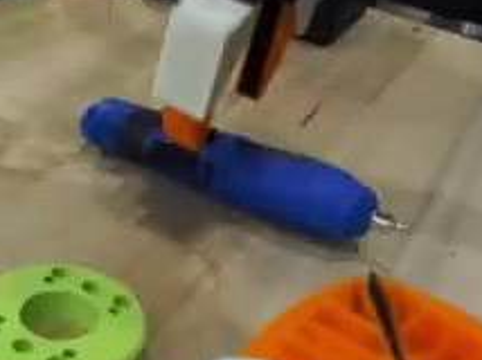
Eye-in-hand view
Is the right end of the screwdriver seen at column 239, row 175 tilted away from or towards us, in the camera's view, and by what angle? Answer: towards us by 18°
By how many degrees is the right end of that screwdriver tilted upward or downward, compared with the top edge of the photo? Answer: downward by 19°
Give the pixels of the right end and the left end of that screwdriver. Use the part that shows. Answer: column 401, row 230 and column 80, row 120
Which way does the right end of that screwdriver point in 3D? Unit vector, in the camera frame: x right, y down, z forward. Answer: (0.90, 0.32, -0.30)
